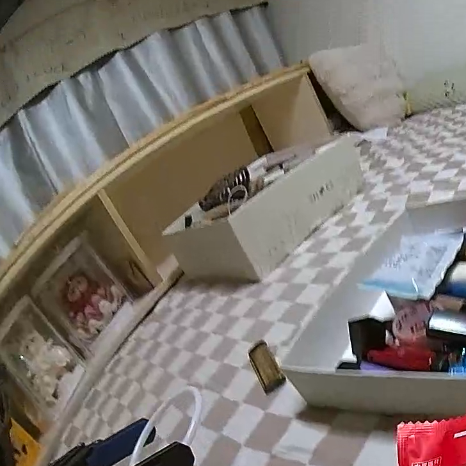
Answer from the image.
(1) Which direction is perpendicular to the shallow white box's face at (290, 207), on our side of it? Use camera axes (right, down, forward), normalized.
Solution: (0.54, -0.04, -0.84)
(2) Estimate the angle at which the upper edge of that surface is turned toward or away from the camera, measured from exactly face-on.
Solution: away from the camera by 4 degrees
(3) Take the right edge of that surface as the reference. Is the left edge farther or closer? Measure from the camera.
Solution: closer
